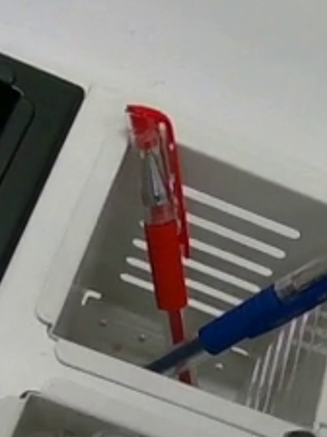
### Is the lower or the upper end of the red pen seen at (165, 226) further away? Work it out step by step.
Ends: upper (153, 102); lower (176, 344)
Axis, lower to upper (right, down, forward): (-0.09, -0.95, -0.29)
Result: Lower.

